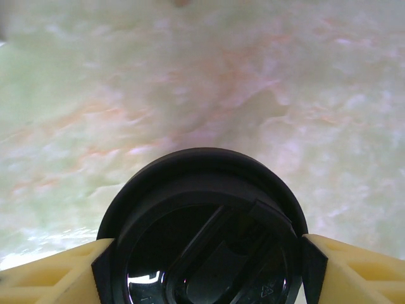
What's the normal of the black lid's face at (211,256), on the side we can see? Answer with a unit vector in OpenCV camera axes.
x=0.04, y=0.20, z=-0.98
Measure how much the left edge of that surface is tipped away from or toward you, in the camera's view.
5° toward me
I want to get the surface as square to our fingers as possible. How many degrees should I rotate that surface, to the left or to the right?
turn it 3° to the left
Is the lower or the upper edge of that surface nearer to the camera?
the upper edge
